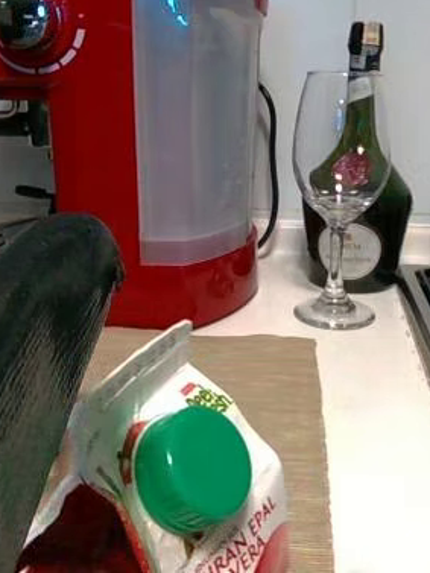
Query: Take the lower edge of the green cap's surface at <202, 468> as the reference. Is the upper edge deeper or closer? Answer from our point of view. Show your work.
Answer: Normal (right, down, forward): [0.62, -0.48, -0.62]
Result: deeper
